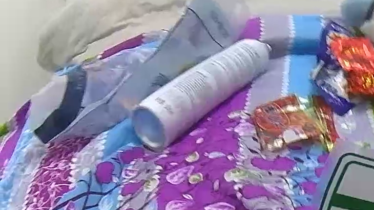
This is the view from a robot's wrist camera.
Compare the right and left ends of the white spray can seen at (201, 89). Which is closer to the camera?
Left.
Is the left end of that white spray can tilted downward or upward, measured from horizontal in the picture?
Down.
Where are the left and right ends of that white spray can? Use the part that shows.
(138, 138) and (270, 46)
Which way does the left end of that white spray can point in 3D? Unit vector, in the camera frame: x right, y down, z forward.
x=-0.65, y=0.47, z=-0.60
